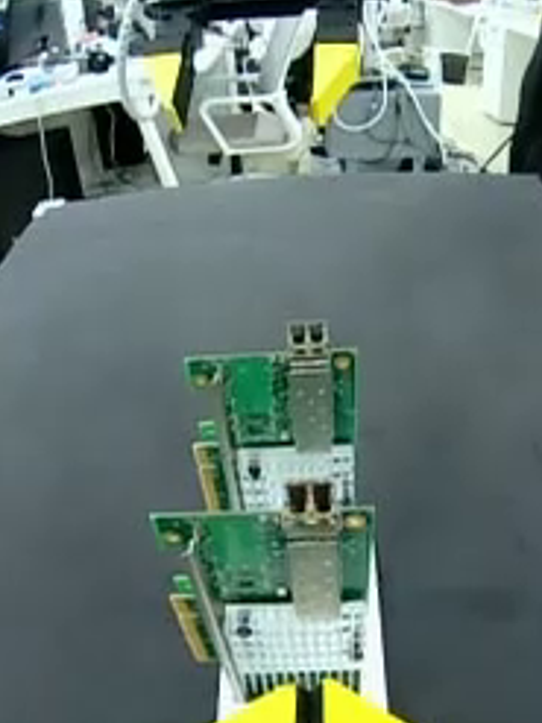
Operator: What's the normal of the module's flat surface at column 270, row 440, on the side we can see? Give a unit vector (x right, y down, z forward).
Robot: x=-0.18, y=0.44, z=-0.88
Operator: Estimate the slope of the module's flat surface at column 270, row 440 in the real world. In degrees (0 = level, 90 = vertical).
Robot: 79 degrees
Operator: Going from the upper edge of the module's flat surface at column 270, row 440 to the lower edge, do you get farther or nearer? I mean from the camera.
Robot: farther
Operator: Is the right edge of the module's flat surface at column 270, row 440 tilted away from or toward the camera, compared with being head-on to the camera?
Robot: toward the camera
